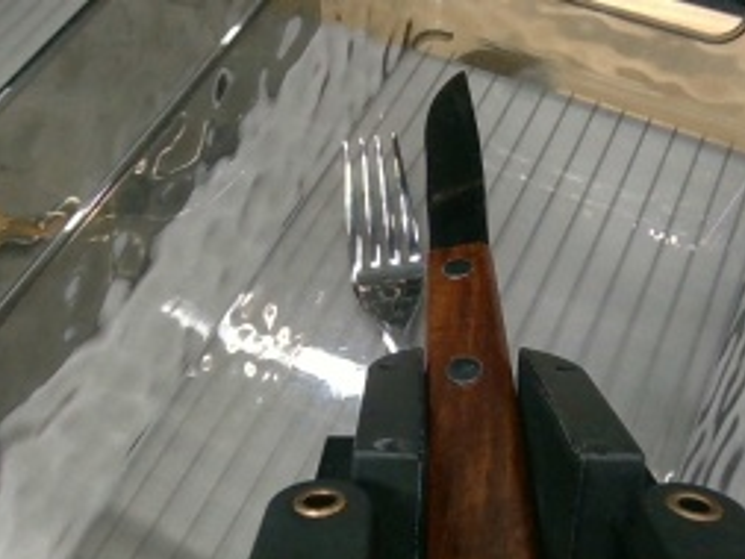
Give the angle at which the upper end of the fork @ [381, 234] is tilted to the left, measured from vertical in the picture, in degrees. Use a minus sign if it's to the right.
8
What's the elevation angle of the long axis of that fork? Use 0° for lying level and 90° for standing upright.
3 degrees.
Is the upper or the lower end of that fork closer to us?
The lower end.
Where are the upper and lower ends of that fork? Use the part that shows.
[367, 137] and [395, 326]
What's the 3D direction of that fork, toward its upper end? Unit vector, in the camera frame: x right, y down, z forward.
(-0.11, -0.84, 0.53)
